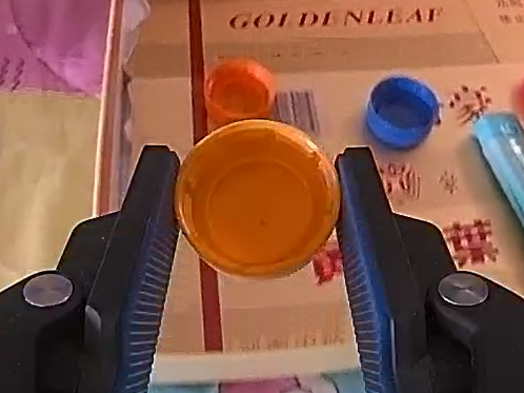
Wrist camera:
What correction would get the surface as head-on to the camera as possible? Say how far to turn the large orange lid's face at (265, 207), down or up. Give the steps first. Normal (right, down, forward): (-0.01, -0.06, -1.00)
Result: turn it 2° down
